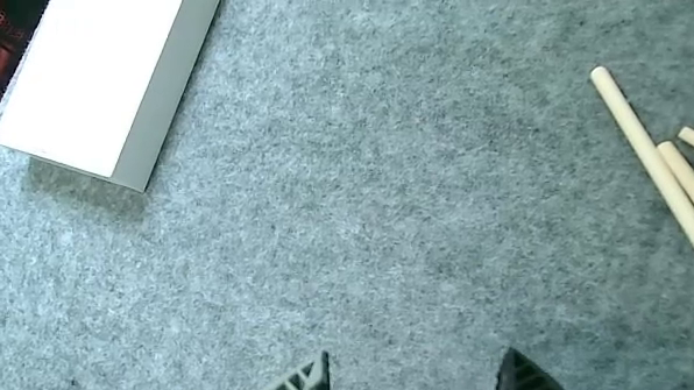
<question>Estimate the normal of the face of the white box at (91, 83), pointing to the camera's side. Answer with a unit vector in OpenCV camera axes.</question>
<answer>x=-0.38, y=-0.32, z=-0.87</answer>
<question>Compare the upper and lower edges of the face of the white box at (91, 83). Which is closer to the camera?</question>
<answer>Lower</answer>
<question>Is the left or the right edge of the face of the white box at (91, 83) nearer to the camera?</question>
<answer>Right</answer>
